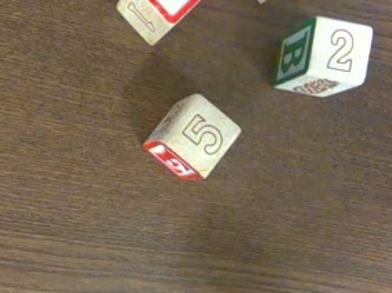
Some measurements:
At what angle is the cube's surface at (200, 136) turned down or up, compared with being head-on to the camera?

Up by 8°

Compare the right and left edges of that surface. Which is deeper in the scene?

Right

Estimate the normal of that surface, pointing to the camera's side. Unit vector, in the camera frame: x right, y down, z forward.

(0.39, -0.11, -0.92)

